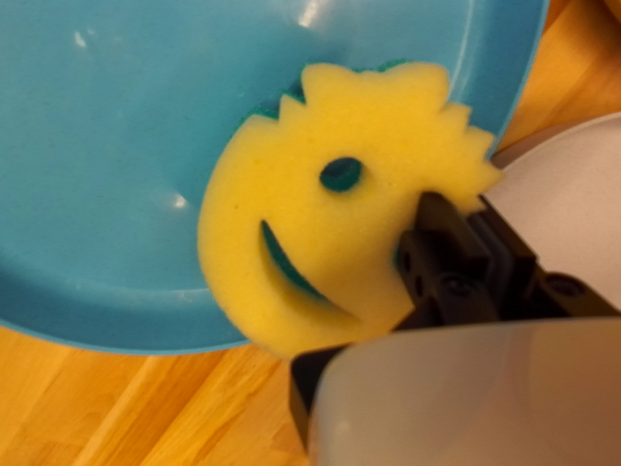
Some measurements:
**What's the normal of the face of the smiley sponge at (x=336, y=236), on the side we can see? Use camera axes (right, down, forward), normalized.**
[0.12, 0.38, -0.92]

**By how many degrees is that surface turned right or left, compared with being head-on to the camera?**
10° right

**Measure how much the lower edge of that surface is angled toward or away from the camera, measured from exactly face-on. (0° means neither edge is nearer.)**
23° away

